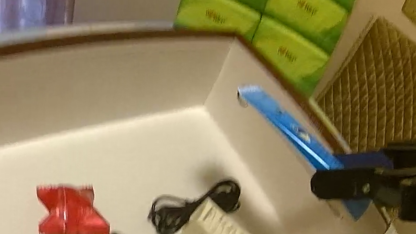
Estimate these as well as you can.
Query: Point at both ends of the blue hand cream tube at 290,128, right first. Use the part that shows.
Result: 336,175 and 240,84
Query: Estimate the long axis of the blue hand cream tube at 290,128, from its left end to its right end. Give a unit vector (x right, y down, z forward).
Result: (0.71, 0.60, -0.36)
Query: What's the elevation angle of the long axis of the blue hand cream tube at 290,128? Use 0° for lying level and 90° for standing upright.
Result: 5 degrees
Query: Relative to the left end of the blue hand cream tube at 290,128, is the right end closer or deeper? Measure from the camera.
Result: Closer
